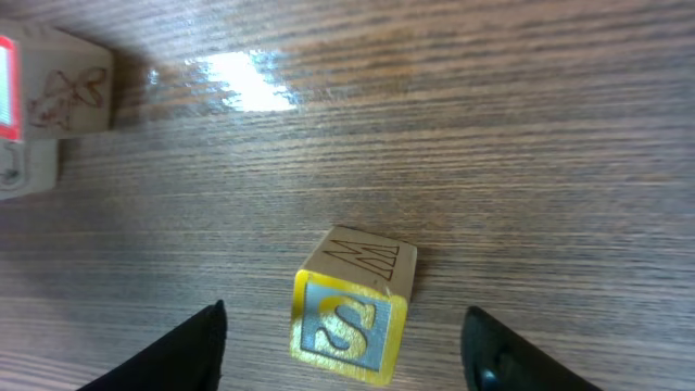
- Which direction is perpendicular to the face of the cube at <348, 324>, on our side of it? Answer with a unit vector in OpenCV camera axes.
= (-0.25, 0.29, -0.92)
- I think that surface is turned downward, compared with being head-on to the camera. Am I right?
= yes
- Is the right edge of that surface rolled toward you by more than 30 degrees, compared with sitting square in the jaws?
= no
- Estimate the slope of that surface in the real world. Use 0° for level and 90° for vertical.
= 1 degree
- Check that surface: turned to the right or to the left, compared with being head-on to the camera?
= left
